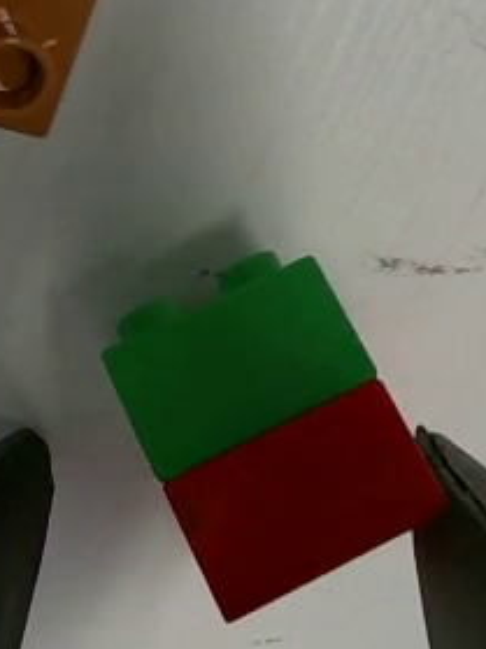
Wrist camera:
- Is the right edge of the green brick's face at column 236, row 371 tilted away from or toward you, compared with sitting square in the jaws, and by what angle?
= 0 degrees
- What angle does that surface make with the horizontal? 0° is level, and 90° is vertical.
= 53 degrees
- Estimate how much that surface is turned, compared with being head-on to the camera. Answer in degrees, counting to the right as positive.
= -1
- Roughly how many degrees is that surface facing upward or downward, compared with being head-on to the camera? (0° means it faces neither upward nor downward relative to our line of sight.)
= up by 7 degrees
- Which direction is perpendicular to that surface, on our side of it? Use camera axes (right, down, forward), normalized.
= x=-0.02, y=-0.17, z=-0.99
